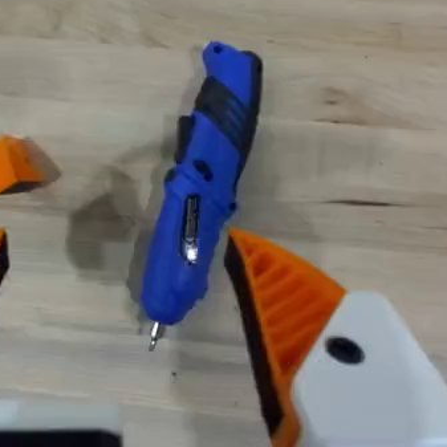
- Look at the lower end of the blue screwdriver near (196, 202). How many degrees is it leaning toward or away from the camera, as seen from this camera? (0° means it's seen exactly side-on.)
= 2° toward
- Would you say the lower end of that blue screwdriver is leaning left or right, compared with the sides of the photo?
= left
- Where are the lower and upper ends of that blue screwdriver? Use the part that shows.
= (152, 350) and (242, 47)
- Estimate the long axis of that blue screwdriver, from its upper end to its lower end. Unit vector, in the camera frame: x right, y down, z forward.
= (-0.28, 0.96, 0.00)
